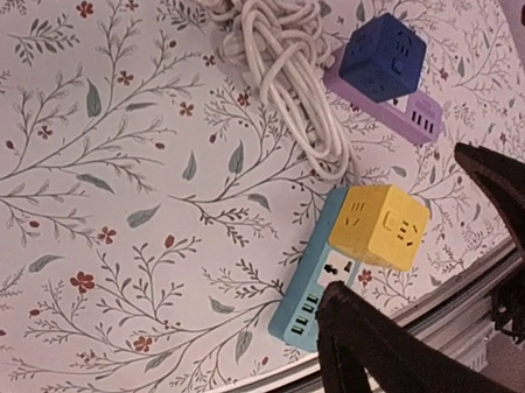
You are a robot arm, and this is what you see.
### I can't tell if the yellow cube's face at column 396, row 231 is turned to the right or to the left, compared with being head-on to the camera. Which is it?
To the right

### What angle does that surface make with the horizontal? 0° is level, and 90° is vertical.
3 deg

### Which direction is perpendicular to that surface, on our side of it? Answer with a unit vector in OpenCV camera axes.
x=0.41, y=0.02, z=-0.91

